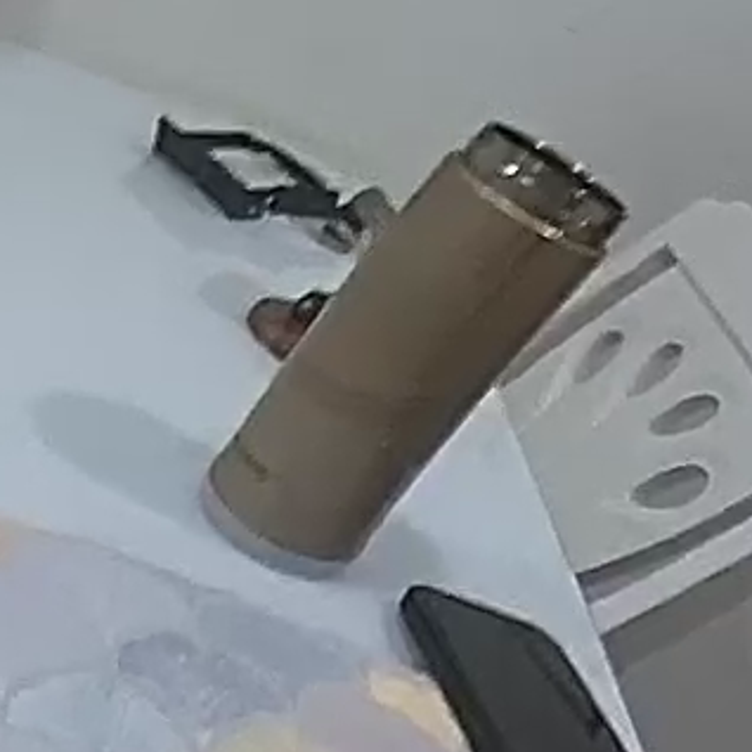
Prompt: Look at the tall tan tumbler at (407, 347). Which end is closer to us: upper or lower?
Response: Upper.

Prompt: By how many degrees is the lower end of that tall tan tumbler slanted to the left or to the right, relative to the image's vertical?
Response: 37 degrees left.

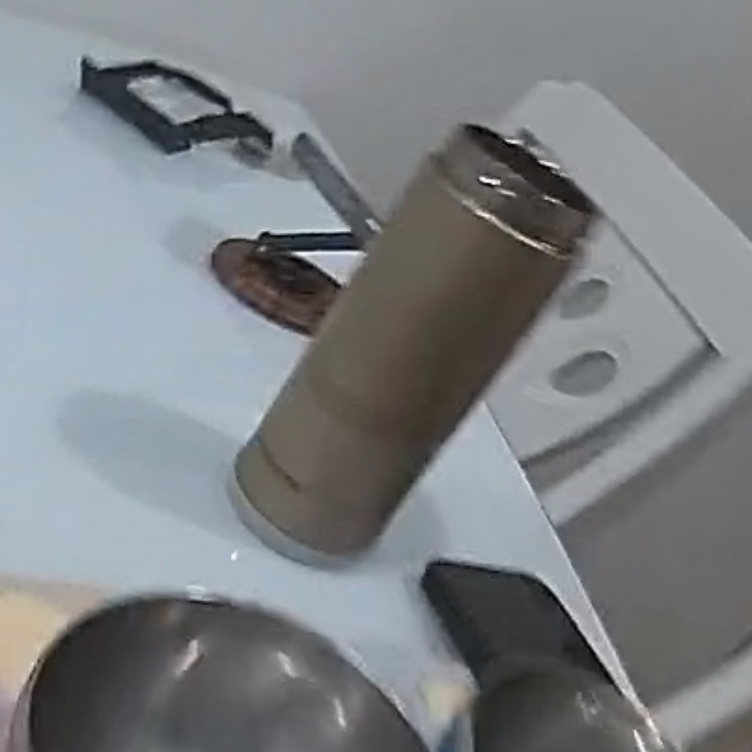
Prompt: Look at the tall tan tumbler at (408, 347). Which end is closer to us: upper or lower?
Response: Upper.

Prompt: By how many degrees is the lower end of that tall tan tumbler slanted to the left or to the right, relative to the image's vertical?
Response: 33 degrees left.

